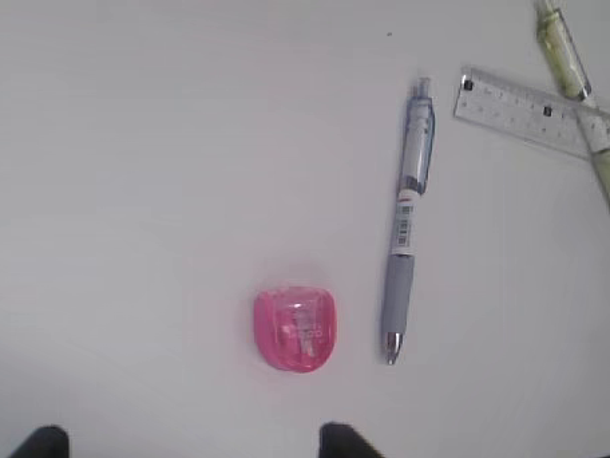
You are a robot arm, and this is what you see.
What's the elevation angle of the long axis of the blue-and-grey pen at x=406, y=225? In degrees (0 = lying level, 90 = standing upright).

0°.

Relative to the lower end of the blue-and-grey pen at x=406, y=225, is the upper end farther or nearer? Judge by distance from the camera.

Farther.

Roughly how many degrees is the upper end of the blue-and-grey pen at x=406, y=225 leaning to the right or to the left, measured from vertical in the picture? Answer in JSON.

{"direction": "right", "degrees": 7}

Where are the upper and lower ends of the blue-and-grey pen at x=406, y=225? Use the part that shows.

x=425, y=78 and x=388, y=363

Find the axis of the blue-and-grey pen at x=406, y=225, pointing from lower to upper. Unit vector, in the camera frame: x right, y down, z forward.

x=0.13, y=-0.97, z=0.22

